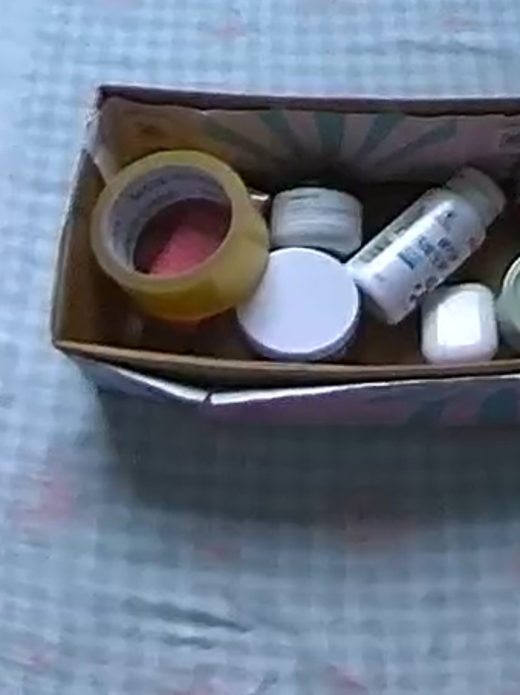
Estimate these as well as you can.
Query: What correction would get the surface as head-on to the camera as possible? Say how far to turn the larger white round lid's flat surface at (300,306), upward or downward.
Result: Turn it 19° down
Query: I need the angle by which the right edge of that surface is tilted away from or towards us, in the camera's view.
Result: 3° towards
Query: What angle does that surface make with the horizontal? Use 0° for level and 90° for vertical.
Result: 3°
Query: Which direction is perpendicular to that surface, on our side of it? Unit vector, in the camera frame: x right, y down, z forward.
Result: [-0.08, -0.29, -0.95]
